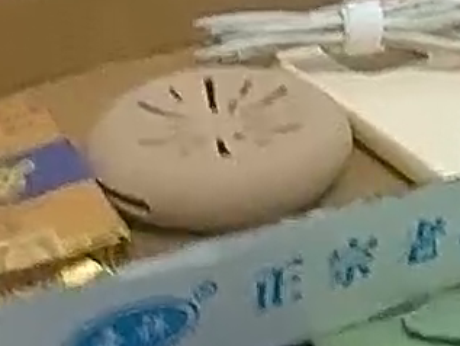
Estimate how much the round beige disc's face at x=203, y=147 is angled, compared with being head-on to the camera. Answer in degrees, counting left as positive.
4
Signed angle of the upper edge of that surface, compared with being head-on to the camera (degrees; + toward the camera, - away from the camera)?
-60
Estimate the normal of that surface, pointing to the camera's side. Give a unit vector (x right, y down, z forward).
x=-0.02, y=-0.85, z=-0.53
